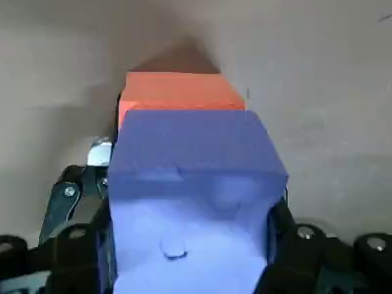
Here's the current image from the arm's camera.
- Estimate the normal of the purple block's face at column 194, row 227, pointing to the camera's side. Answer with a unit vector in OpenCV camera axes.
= (0.06, 0.40, -0.91)
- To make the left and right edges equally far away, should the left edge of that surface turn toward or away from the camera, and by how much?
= Turn it 4° away from the camera
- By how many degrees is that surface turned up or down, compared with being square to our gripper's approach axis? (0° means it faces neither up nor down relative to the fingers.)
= 4° down
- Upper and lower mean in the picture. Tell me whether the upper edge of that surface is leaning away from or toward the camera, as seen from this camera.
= Toward
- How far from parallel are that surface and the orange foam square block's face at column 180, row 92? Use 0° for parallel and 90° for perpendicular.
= 89°
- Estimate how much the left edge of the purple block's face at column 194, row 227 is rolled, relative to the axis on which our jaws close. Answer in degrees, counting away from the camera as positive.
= -7
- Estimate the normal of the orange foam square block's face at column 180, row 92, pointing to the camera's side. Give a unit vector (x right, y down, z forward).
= (0.06, -0.91, -0.42)
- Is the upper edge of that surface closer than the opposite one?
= Nope
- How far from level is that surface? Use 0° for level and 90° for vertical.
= 89°
